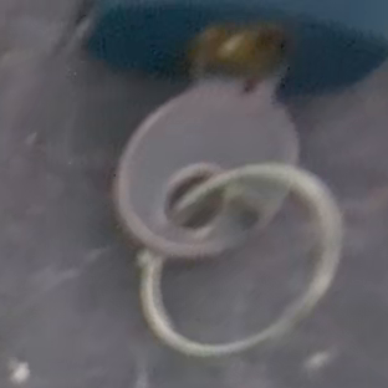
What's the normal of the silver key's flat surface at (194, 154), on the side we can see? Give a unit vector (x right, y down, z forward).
x=0.41, y=-0.11, z=-0.90
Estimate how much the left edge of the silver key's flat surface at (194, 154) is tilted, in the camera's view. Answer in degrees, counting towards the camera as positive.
24
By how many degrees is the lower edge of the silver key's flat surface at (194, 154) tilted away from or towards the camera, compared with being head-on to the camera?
towards by 9 degrees
